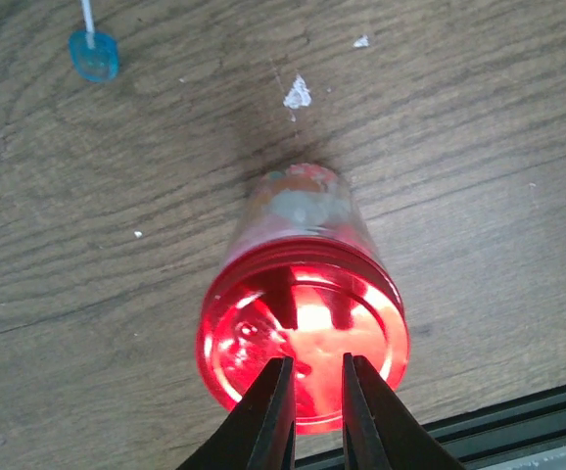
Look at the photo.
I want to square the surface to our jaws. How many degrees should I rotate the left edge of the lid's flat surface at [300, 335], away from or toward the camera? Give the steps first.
Normal (right, down, forward): (-0.04, 0.32, -0.95)
Line between the fingertips: (1.00, -0.01, -0.09)
Result: Turn it 3 deg away from the camera
